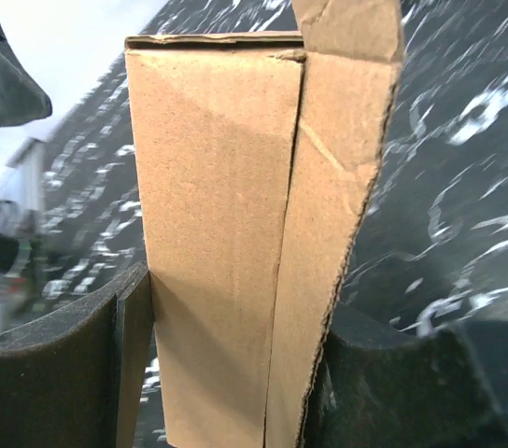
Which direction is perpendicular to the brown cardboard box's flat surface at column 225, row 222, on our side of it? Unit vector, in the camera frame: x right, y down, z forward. [-0.27, 0.42, -0.87]
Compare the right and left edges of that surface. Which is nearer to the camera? right
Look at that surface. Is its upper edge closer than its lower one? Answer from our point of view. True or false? true
